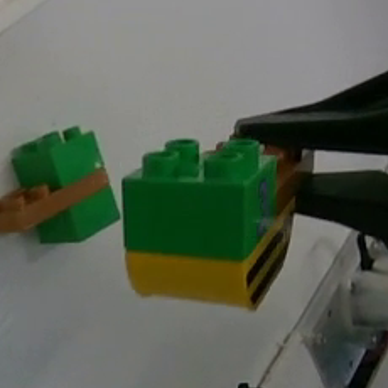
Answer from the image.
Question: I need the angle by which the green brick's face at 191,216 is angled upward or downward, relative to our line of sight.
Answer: Down by 18°

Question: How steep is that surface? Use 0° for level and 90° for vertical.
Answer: 73°

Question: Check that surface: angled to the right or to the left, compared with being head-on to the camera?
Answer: Left

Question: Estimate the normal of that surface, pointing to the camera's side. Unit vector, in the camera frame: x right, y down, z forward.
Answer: x=-0.31, y=0.26, z=-0.91

